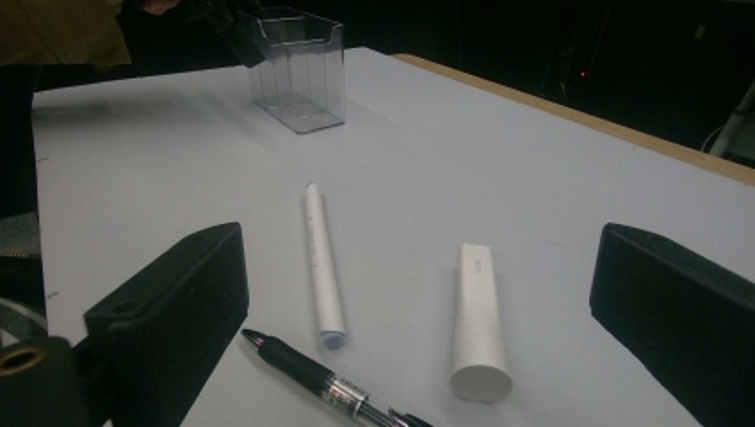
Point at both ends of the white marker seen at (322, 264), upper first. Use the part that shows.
(310, 184) and (334, 347)

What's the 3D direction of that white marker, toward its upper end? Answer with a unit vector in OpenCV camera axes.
[-0.21, -0.57, 0.80]

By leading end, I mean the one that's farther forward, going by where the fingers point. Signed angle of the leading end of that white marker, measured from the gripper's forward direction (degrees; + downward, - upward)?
-17

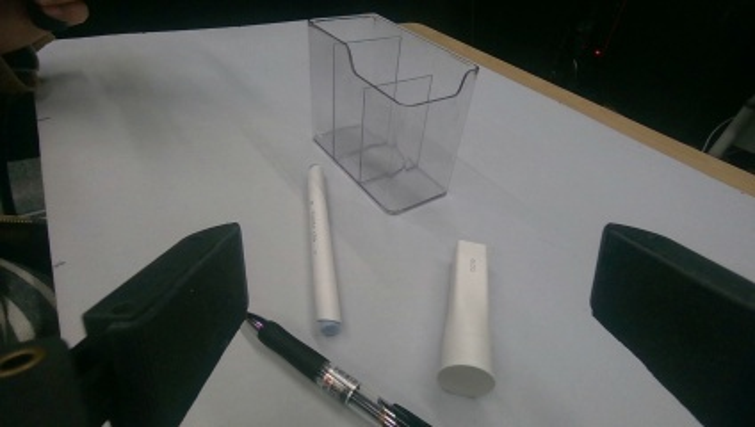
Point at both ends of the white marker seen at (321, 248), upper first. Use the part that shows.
(314, 164) and (329, 335)

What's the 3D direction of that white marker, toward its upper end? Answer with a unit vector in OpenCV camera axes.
[-0.17, -0.65, 0.74]

